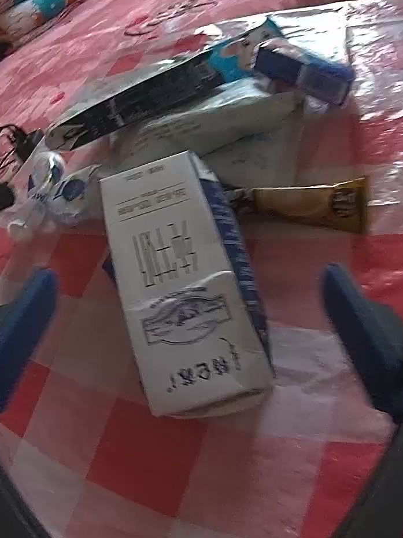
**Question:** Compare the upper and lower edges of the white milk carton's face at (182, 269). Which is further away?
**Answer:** the upper edge

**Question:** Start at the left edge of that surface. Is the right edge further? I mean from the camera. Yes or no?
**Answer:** no

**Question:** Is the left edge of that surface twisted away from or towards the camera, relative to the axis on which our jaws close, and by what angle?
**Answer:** away from the camera by 12°

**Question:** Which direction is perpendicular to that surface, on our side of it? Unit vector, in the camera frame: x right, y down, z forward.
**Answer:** x=-0.18, y=-0.36, z=-0.92

